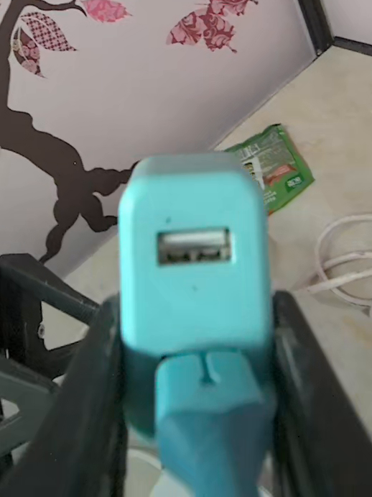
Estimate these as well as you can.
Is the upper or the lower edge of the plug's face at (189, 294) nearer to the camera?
Upper.
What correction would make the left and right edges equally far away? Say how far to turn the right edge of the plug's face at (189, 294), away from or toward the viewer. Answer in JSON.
{"turn": "toward", "degrees": 2}
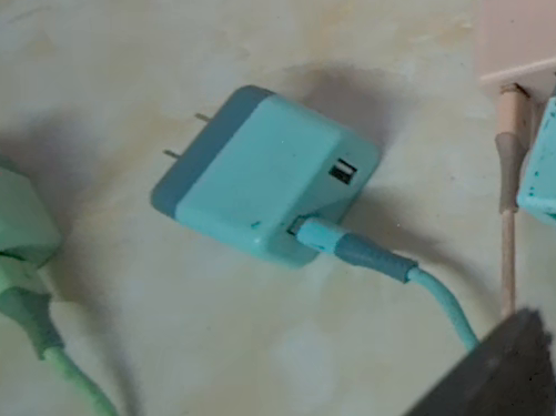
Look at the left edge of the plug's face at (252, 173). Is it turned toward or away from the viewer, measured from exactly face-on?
Away.
